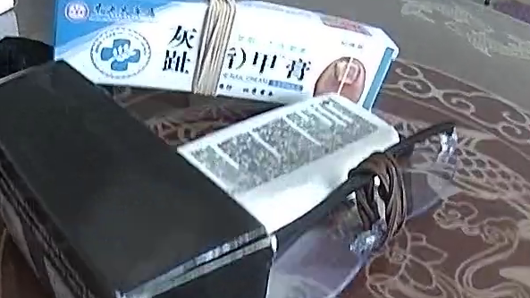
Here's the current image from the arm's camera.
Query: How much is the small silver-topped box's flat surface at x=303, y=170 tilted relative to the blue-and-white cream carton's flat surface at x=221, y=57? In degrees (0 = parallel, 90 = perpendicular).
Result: 87°
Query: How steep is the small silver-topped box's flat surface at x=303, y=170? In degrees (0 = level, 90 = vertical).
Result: 2°
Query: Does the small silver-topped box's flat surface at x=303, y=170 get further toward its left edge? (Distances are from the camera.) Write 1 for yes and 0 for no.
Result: 0
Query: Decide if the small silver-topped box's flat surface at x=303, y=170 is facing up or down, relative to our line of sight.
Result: up
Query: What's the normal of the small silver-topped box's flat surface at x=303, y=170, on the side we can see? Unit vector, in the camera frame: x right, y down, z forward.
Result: x=0.08, y=-0.81, z=-0.59
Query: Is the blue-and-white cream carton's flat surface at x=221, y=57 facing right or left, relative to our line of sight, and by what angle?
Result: right by 5°
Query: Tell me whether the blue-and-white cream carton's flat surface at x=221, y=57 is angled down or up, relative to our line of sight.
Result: down
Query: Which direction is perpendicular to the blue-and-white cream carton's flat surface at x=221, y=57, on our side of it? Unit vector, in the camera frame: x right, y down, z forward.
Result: x=0.14, y=0.55, z=-0.82
